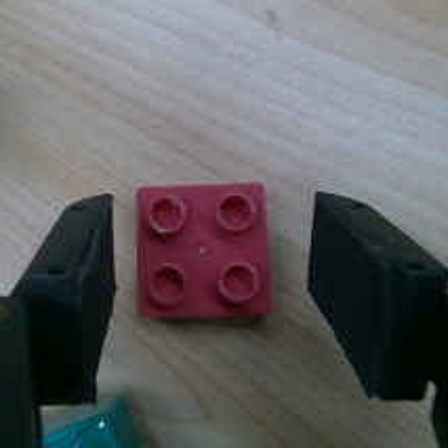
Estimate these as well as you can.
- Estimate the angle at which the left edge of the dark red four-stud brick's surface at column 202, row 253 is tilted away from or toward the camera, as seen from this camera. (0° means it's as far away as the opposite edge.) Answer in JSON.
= {"direction": "toward", "degrees": 2}
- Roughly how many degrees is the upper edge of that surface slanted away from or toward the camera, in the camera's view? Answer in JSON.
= {"direction": "away", "degrees": 3}
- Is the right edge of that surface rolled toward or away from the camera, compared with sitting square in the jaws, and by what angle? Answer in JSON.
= {"direction": "toward", "degrees": 2}
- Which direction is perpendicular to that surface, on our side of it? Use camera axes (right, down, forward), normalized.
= x=0.07, y=-0.11, z=-0.99
